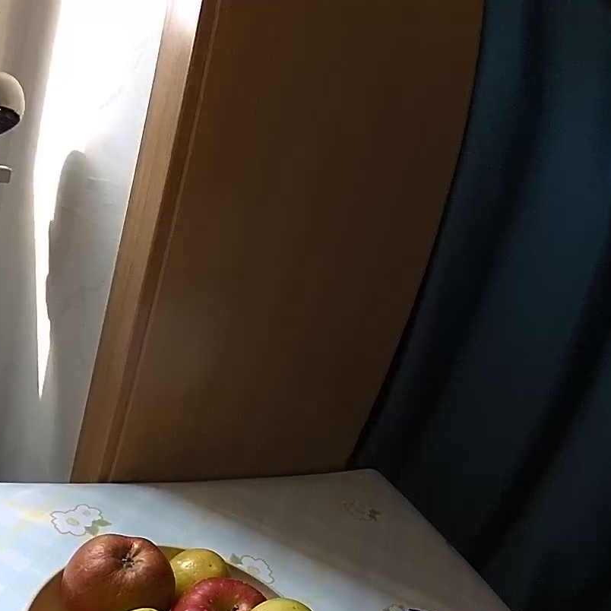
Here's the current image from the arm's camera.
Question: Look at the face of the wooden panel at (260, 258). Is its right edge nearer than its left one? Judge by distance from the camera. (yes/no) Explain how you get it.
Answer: Normal (right, down, forward): x=0.59, y=0.35, z=-0.73
Result: no

